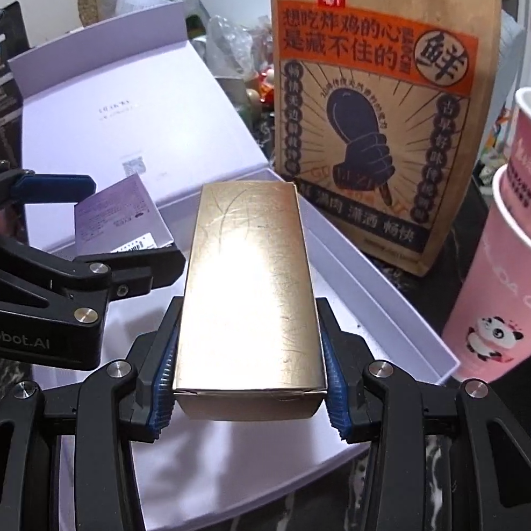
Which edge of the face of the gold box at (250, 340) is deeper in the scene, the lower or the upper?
upper
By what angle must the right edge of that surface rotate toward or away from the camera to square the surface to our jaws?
turn it away from the camera by 1°
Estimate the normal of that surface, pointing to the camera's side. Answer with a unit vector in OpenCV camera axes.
x=0.02, y=-0.61, z=-0.79
